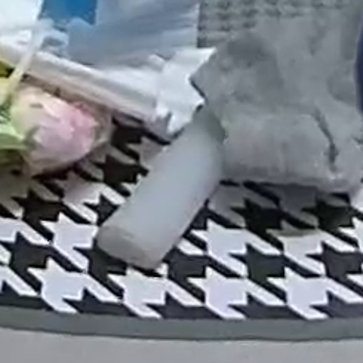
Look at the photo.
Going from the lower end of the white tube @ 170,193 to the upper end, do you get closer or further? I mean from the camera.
Further
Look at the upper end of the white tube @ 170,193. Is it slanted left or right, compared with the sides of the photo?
Right
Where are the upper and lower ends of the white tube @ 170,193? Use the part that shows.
219,121 and 120,263
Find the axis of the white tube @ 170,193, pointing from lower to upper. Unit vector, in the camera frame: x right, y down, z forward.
(0.39, -0.60, 0.70)
